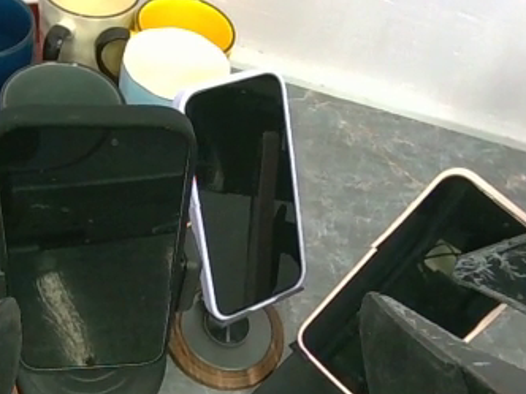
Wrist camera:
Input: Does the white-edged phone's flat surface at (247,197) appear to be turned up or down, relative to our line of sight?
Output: down
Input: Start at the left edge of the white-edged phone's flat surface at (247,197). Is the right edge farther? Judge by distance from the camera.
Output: yes
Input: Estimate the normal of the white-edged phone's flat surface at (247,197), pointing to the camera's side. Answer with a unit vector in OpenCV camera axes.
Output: (0.58, 0.21, -0.79)
